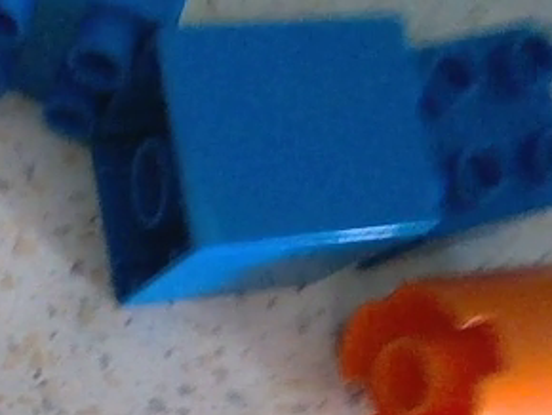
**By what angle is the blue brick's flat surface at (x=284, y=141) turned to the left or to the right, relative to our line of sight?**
Right by 32°.

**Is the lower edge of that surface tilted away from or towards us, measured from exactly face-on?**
Towards.

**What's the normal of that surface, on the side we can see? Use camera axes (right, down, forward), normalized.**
[0.49, -0.33, -0.81]

